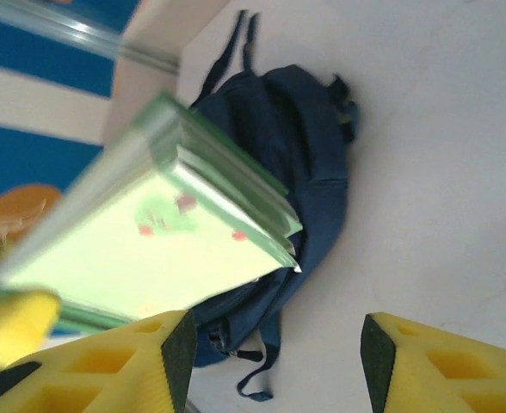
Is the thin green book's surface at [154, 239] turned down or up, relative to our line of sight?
Down.
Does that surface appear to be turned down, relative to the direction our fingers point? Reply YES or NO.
YES
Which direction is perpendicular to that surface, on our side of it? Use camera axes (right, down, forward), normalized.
[0.01, 0.73, -0.69]
